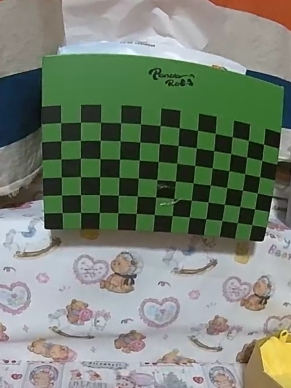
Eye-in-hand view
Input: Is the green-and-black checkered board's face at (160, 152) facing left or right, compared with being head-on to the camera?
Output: right
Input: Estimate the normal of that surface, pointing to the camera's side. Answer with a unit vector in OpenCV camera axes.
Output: (0.14, 0.18, -0.97)
